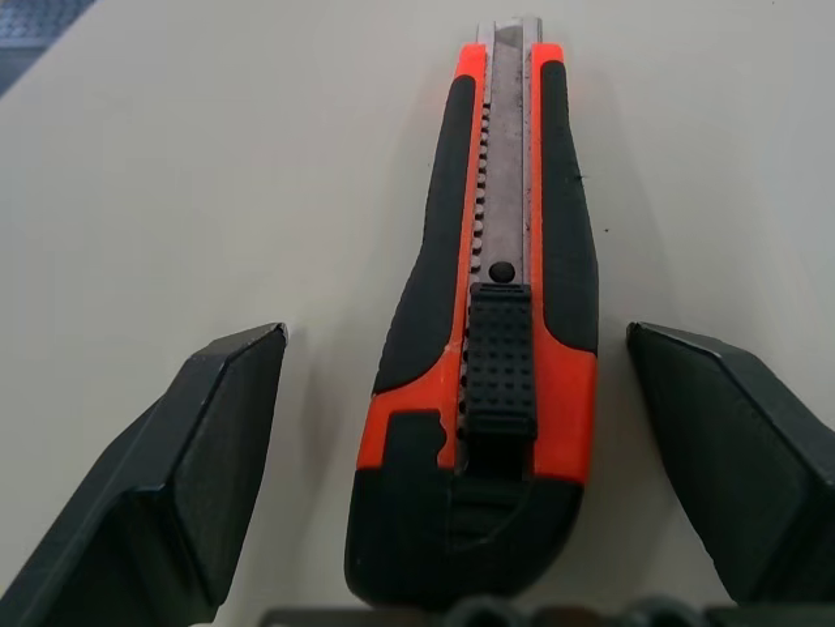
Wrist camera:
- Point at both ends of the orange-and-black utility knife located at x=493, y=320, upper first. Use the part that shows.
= x=525, y=17 and x=460, y=622
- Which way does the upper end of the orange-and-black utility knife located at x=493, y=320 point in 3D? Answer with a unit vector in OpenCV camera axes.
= x=0.17, y=-0.82, z=0.54
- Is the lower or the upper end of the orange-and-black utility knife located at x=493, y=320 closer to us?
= Lower
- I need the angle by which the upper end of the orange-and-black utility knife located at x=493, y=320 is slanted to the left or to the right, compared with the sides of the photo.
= 6° right
